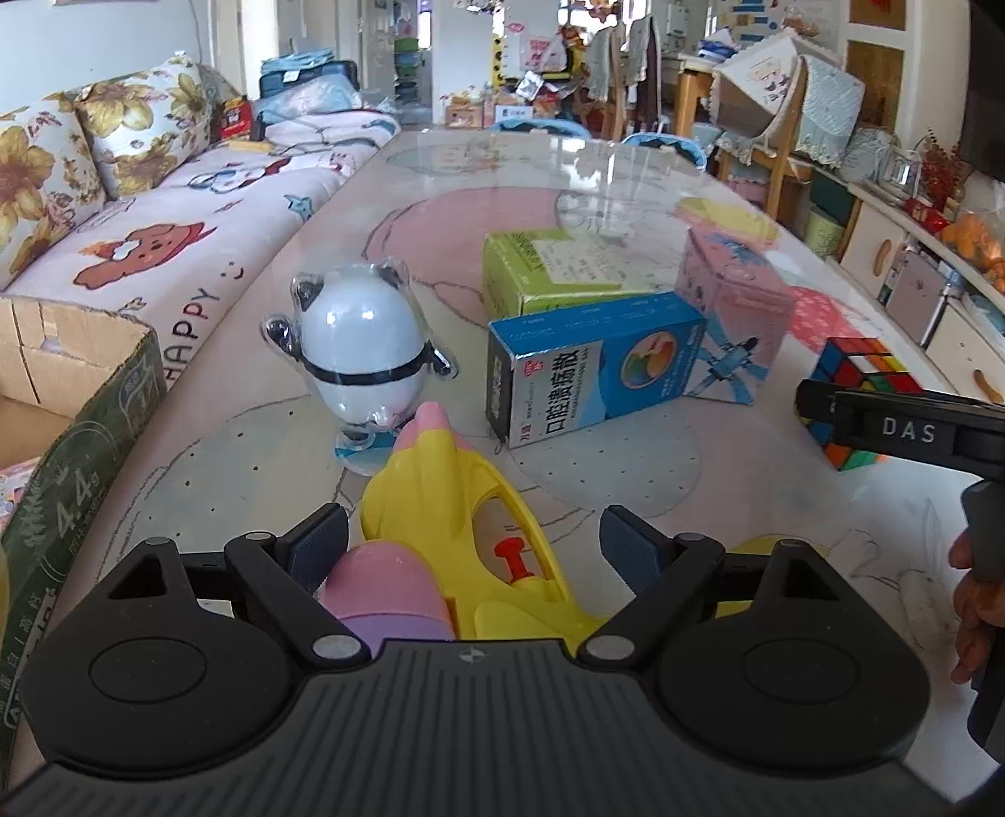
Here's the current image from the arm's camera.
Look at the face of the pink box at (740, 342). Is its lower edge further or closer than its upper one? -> Further
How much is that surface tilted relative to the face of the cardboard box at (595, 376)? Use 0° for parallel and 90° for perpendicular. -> 27 deg
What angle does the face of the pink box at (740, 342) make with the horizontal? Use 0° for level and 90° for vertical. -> 86 deg
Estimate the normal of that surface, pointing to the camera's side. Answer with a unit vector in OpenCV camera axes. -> (-0.08, 0.61, -0.79)
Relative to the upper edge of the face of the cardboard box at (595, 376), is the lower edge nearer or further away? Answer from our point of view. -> Further away
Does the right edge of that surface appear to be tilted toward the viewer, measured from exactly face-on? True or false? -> False
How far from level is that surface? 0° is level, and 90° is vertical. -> 87 deg
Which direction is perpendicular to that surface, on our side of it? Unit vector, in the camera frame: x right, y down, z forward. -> (0.39, 0.59, -0.71)
